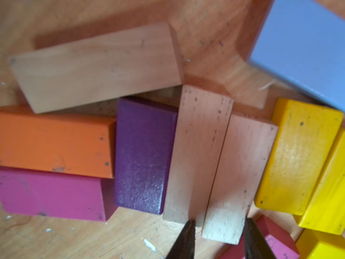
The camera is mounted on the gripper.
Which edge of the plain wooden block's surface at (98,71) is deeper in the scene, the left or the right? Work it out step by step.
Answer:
Normal (right, down, forward): x=-0.28, y=0.27, z=-0.92
Result: Left
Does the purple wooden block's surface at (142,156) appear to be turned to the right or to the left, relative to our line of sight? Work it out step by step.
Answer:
Normal (right, down, forward): x=-0.29, y=0.24, z=-0.93
Result: Left
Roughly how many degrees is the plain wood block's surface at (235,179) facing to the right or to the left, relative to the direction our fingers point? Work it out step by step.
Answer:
Normal (right, down, forward): x=-0.30, y=0.24, z=-0.92
Fingers: x=0.27, y=-0.40, z=0.87
Result: 0 degrees
